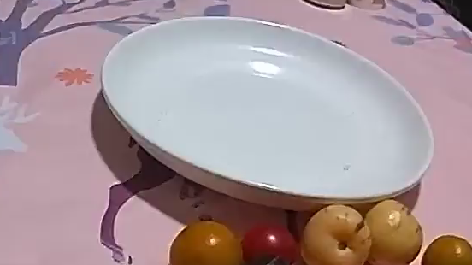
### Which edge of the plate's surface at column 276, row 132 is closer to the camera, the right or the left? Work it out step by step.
Normal (right, down, forward): x=0.16, y=-0.82, z=-0.55
Result: left

